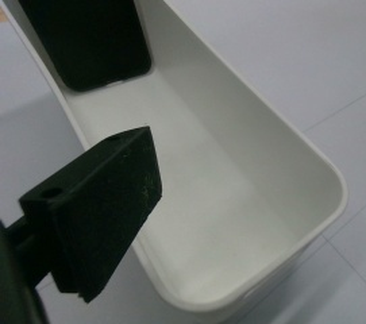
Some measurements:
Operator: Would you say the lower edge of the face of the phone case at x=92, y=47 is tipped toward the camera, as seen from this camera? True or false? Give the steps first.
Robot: Normal (right, down, forward): x=0.43, y=0.56, z=-0.70
Result: False
